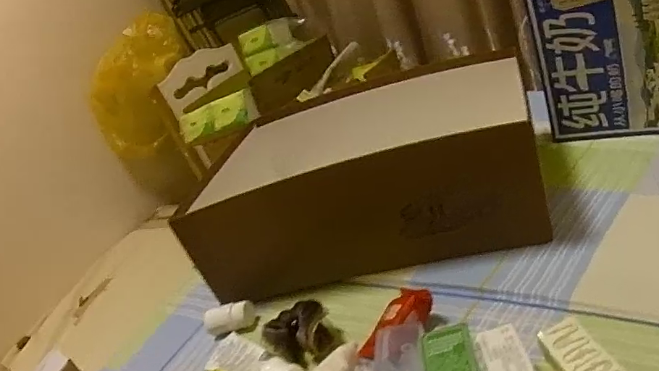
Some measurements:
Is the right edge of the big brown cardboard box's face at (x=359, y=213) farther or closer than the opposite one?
closer
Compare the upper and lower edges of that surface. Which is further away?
lower
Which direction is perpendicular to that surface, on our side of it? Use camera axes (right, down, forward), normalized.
[-0.25, 0.50, -0.83]
